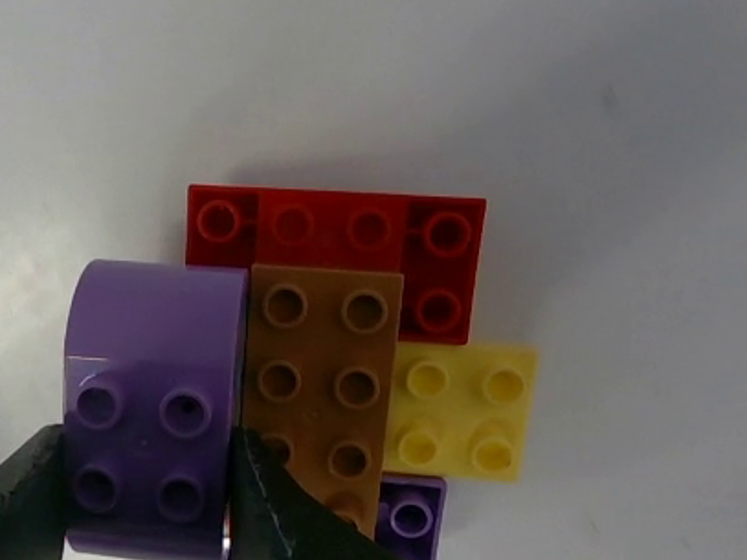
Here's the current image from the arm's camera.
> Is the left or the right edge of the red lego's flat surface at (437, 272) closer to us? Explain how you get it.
Normal (right, down, forward): x=0.11, y=0.03, z=-0.99
Result: left
